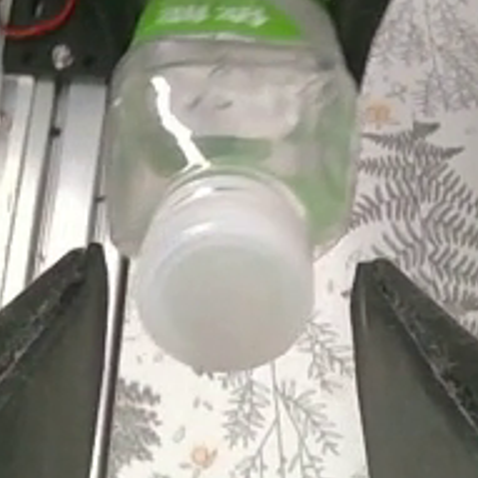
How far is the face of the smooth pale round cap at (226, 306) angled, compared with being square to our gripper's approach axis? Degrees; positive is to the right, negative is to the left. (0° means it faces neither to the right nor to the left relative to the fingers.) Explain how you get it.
Normal (right, down, forward): (0.06, 0.50, -0.87)
Fingers: (0.01, -0.82, 0.58)
Result: 4
